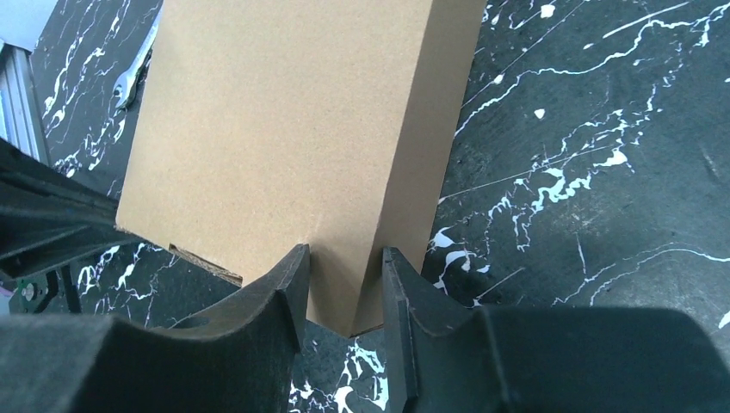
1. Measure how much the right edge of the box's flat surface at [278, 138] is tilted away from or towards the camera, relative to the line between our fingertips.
30 deg towards the camera
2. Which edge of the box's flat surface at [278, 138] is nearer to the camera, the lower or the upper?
The lower edge
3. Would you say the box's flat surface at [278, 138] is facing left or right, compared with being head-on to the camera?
Left
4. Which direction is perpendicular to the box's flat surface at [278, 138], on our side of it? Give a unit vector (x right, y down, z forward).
[-0.50, -0.09, -0.86]
